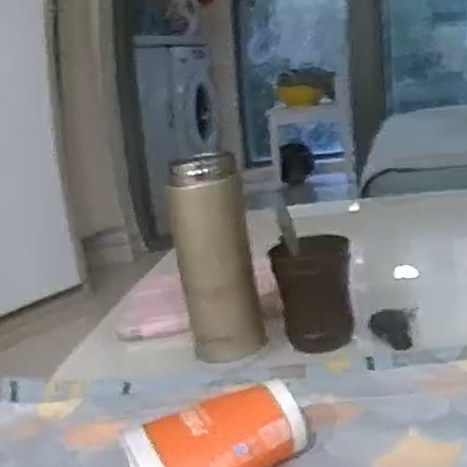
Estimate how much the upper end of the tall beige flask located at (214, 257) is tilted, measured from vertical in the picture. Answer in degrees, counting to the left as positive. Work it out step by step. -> Ends: upper (204, 153); lower (229, 361)
Result: 7
